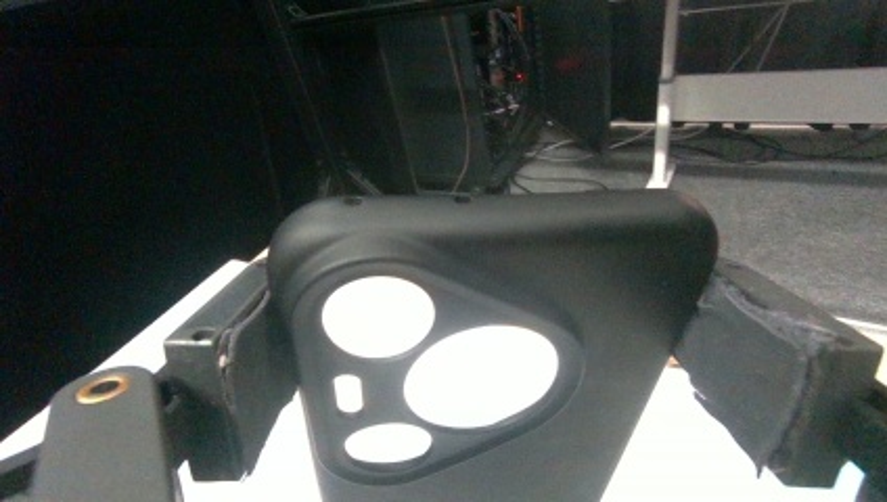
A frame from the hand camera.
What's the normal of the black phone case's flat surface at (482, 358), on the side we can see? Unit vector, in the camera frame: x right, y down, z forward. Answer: [0.13, 0.43, -0.89]
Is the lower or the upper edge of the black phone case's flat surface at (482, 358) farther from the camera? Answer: Lower
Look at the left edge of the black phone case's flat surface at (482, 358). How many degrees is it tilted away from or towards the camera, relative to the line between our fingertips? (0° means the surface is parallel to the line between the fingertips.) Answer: Towards by 7 degrees
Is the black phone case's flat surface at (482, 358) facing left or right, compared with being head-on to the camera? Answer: Right
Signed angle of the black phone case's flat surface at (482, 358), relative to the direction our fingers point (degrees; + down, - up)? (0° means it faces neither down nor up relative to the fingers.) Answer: 8
